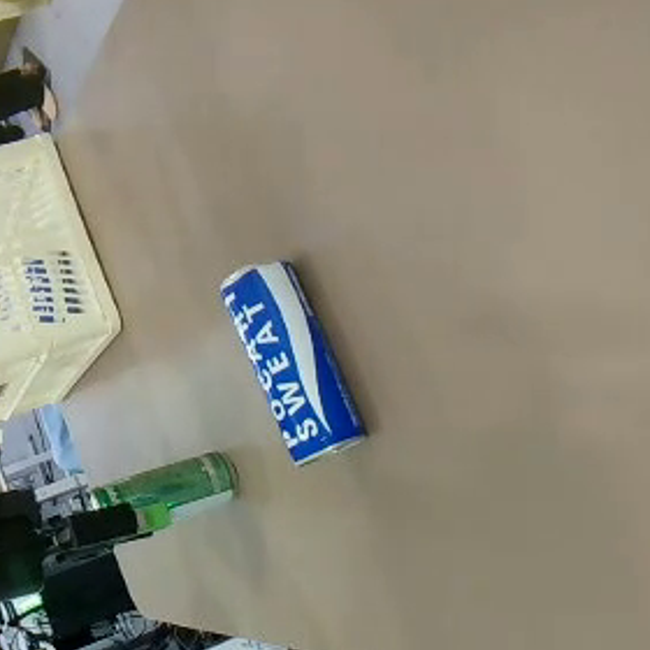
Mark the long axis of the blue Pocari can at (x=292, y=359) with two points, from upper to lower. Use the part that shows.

(x=249, y=266) and (x=333, y=453)

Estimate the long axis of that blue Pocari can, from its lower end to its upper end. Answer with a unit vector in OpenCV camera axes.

[-0.40, -0.89, 0.20]

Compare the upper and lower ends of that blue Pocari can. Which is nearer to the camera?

lower

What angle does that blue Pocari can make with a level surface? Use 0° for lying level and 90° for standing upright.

0°

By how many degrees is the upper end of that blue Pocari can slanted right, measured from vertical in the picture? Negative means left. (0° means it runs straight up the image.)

-24

